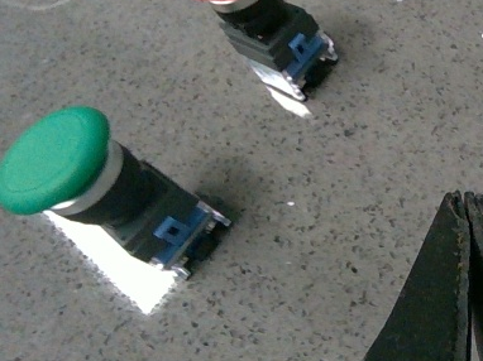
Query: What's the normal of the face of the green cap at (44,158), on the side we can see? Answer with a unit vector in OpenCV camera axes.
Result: [-0.48, -0.41, -0.78]
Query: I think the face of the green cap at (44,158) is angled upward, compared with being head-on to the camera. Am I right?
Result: Yes
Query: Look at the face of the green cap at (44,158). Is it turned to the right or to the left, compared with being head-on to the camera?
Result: To the left
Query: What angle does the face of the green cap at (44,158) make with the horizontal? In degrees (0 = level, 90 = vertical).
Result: 2°
